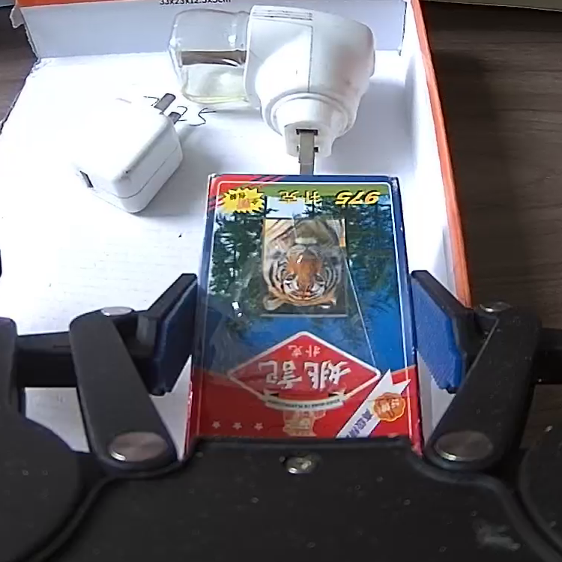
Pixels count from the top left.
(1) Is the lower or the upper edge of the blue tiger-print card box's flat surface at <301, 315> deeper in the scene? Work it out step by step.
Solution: Normal (right, down, forward): x=-0.02, y=-0.43, z=-0.90
Result: Upper
